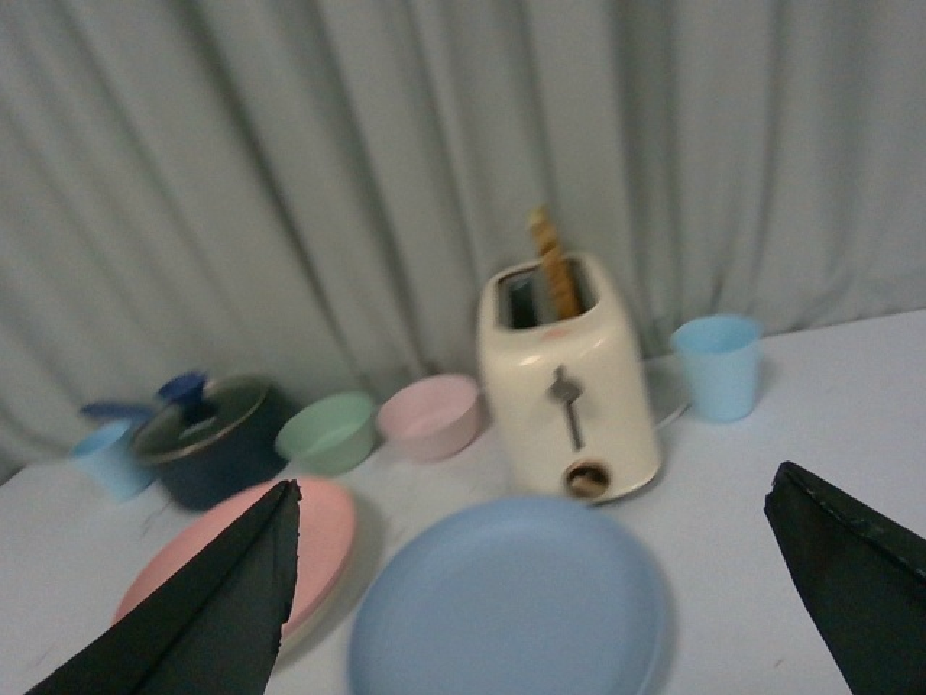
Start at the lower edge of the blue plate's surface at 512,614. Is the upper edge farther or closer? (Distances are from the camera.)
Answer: Farther.
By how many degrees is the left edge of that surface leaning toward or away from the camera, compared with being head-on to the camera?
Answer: 18° away.
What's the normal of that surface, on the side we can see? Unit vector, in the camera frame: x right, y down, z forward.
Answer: x=-0.30, y=-0.84, z=-0.45
